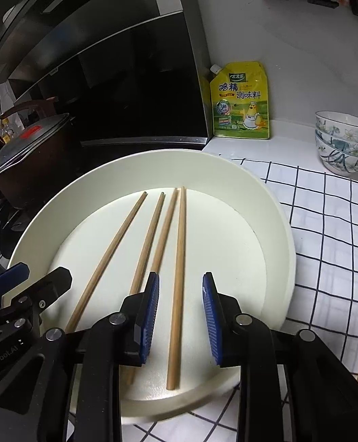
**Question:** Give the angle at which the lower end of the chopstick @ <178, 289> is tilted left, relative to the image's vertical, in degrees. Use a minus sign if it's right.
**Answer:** 3

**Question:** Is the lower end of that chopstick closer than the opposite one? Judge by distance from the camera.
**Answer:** yes

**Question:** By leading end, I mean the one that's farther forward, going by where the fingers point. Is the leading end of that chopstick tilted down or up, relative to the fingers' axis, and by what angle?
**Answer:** up by 36°

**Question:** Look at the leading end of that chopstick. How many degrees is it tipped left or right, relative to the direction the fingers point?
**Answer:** right by 3°

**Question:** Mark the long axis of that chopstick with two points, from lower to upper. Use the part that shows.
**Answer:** <172, 390> and <184, 186>

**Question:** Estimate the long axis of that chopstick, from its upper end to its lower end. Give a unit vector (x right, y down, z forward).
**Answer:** (-0.05, 0.74, -0.67)

